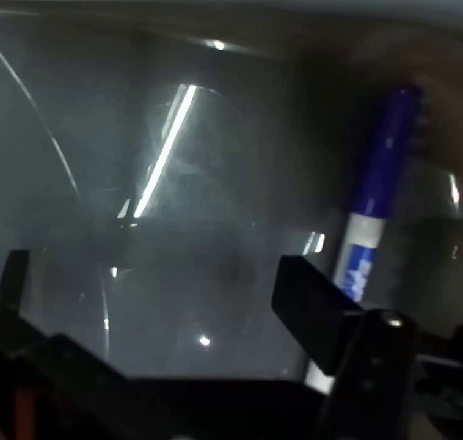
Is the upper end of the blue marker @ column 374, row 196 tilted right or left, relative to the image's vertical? Right
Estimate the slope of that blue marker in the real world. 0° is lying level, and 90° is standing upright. 5 degrees
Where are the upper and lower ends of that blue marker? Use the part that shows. column 407, row 85 and column 343, row 297
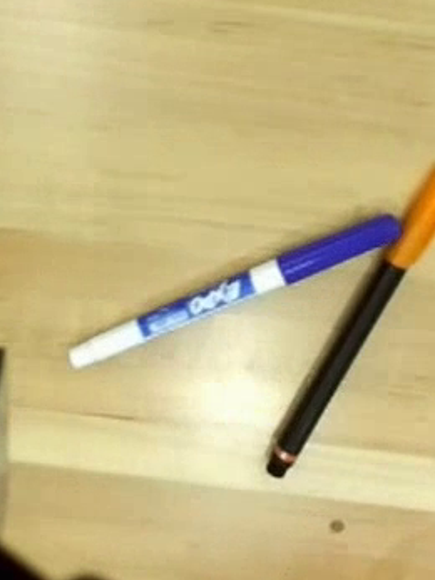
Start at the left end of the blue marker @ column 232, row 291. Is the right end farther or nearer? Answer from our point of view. Nearer
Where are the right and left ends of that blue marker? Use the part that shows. column 398, row 222 and column 69, row 359
